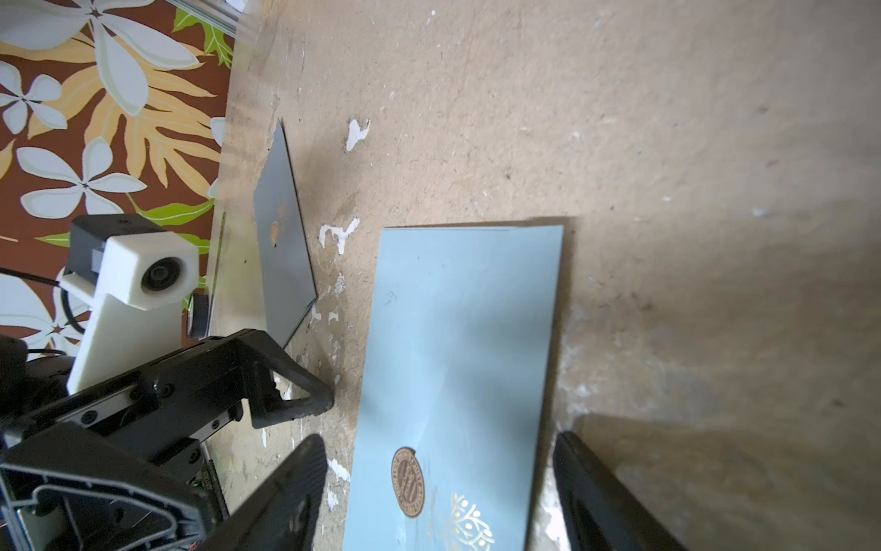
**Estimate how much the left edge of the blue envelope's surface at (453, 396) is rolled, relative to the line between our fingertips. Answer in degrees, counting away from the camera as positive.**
46

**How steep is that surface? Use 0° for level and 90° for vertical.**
1 degree

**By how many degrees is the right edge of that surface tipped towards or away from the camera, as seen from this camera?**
Towards the camera by 44 degrees

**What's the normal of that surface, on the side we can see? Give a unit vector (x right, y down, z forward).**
x=-0.71, y=-0.11, z=-0.69

